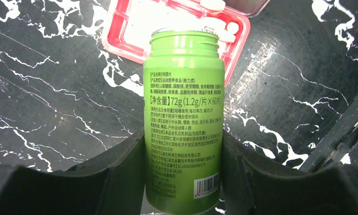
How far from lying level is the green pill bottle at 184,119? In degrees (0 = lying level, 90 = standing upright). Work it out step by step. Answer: Ends: upper 185,28; lower 184,214
Axis, lower to upper (right, down, forward): [0.00, -1.00, -0.07]
Up: [-0.08, 0.17, -0.98]
Result: 6 deg
